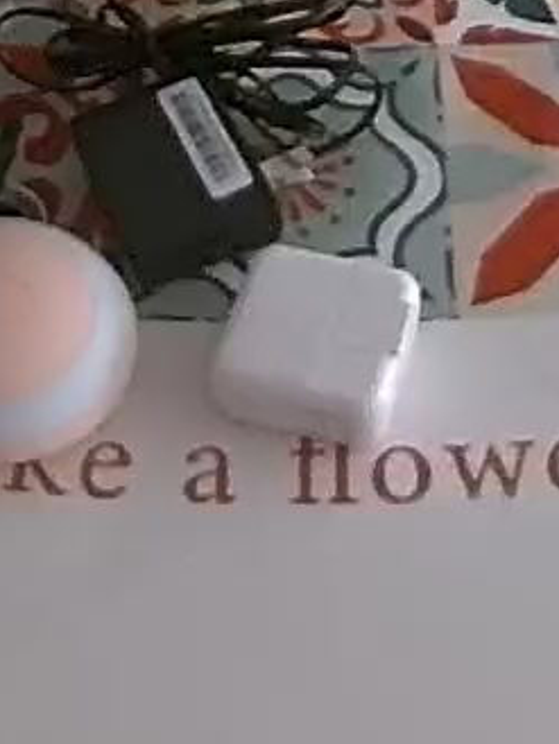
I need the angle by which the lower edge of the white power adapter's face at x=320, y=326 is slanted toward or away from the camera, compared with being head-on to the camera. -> 25° toward
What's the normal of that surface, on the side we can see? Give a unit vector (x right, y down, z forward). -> x=-0.02, y=-0.39, z=-0.92
